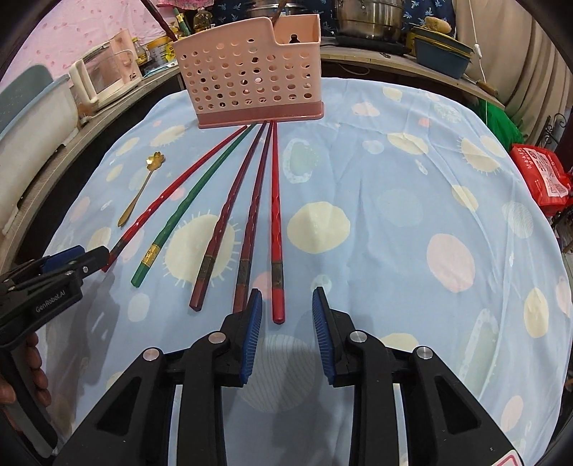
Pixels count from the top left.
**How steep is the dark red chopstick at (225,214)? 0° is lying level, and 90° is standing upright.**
1°

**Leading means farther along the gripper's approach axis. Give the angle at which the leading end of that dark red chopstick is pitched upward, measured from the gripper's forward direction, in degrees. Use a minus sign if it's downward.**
43

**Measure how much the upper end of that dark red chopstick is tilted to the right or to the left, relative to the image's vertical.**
21° right

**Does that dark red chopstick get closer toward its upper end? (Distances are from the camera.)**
no

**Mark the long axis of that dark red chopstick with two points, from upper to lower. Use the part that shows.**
(265,121) and (194,310)

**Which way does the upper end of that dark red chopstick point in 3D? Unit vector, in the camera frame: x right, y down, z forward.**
x=0.14, y=-0.82, z=0.56

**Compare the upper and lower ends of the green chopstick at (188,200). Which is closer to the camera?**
lower

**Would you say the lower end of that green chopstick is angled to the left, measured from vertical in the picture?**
yes

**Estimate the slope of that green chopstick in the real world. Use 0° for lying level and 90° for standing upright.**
1°

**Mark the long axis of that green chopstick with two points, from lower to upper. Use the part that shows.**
(133,286) and (255,123)

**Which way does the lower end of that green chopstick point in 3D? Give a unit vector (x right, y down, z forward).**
x=-0.34, y=0.78, z=-0.52

